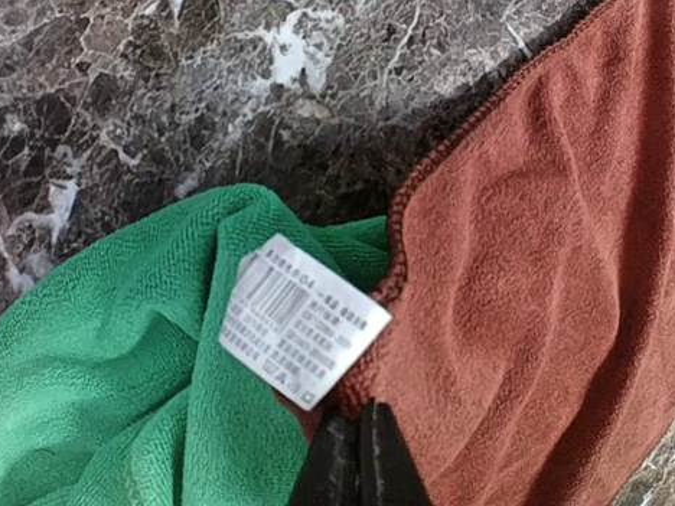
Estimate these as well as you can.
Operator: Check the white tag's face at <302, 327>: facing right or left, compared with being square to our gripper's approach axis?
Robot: Left
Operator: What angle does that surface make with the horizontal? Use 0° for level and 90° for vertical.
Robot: 42°
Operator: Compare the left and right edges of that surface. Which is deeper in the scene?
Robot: Left
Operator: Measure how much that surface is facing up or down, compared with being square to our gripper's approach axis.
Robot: 39° up
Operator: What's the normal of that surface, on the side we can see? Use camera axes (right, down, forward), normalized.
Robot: x=-0.34, y=-0.07, z=-0.94
